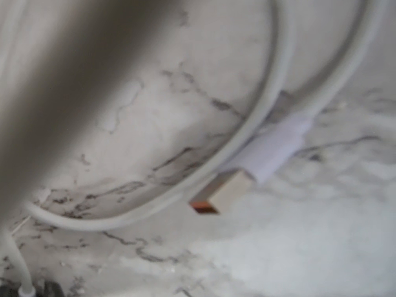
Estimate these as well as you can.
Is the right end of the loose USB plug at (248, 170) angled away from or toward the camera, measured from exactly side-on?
Away from the camera
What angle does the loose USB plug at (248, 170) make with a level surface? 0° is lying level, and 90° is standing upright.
4°
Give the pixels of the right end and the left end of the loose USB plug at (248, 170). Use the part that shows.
(306, 116) and (200, 214)
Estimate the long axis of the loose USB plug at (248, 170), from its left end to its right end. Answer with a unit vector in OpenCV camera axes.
x=0.65, y=-0.72, z=0.24
